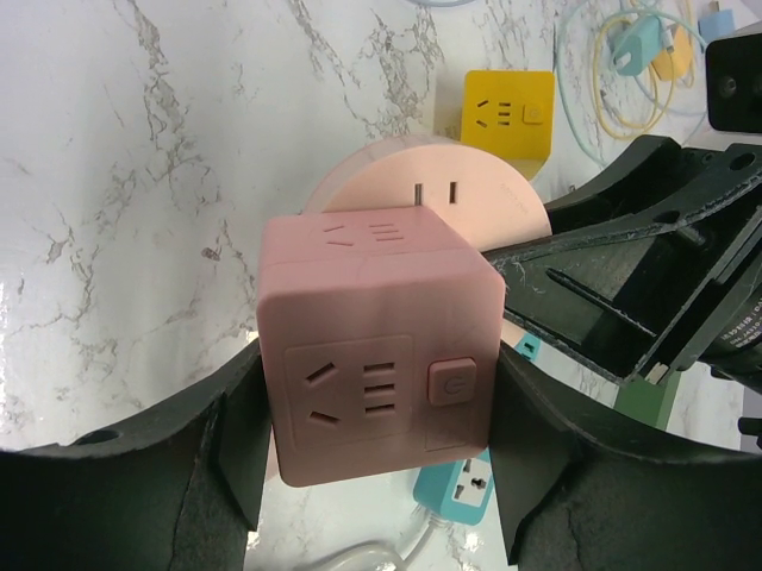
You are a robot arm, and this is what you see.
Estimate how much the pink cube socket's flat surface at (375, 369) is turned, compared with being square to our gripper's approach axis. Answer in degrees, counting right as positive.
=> 12
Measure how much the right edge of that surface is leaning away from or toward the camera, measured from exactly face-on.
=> away by 12°
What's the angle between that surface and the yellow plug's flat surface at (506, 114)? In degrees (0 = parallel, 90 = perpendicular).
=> 31°
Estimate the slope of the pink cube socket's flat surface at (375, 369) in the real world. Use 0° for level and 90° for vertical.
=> 30°
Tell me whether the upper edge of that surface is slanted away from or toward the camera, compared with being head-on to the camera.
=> toward
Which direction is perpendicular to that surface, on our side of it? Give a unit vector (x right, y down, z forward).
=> (0.18, 0.39, -0.90)
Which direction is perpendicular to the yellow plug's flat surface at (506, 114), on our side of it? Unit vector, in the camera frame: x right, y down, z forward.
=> (-0.16, -0.01, -0.99)
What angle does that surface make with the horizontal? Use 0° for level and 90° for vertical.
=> 43°
